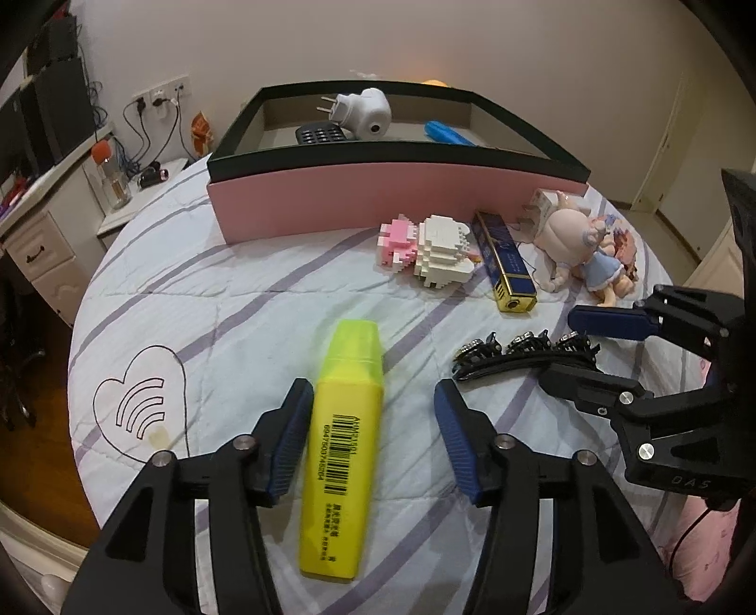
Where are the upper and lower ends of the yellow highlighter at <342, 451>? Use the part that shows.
<358, 318> and <328, 580>
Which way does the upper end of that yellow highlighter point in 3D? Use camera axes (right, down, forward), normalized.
x=0.07, y=-0.84, z=0.54
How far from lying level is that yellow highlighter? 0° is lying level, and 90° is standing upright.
5°
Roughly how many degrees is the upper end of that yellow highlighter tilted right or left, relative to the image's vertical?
Right by 6°
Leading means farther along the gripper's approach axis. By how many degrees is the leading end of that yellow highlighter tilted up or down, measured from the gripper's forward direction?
Up by 43°
